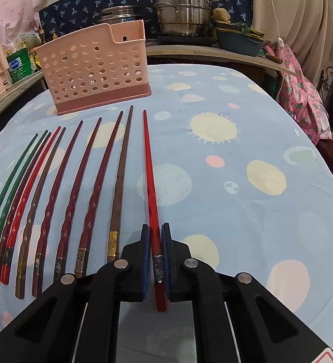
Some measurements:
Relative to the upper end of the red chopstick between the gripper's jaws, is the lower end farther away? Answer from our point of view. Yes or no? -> No.
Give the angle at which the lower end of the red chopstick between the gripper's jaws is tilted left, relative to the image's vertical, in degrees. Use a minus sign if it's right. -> -5
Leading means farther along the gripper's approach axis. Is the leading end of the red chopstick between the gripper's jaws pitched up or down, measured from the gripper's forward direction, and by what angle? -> 37 deg up.
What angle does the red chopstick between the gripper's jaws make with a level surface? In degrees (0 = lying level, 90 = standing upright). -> 1 deg.
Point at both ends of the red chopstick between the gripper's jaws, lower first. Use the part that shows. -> (162, 311) and (144, 109)
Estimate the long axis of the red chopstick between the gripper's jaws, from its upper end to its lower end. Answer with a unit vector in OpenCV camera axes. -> (0.12, 0.76, -0.63)
